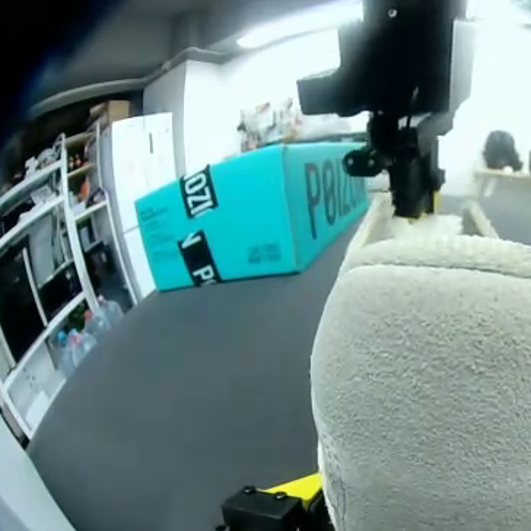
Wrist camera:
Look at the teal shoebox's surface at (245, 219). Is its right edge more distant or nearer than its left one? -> nearer
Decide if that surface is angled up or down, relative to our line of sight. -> down
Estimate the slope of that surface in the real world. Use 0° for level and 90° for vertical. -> 89°
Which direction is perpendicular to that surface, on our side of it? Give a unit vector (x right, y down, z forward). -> x=-0.43, y=0.39, z=-0.81
